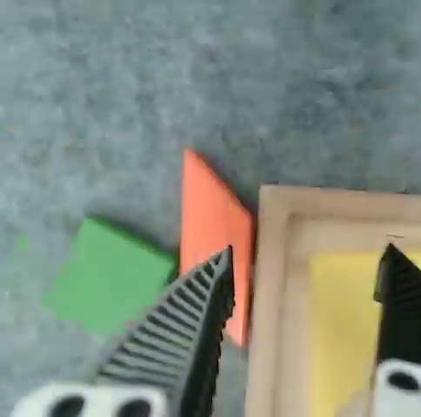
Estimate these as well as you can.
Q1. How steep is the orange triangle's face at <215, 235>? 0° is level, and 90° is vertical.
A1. 10 deg

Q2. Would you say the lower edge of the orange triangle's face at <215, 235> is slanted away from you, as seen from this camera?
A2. Yes

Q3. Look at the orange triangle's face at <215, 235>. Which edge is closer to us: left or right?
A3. Right

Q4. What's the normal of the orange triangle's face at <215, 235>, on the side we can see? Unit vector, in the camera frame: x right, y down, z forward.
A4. x=-0.25, y=0.14, z=-0.96

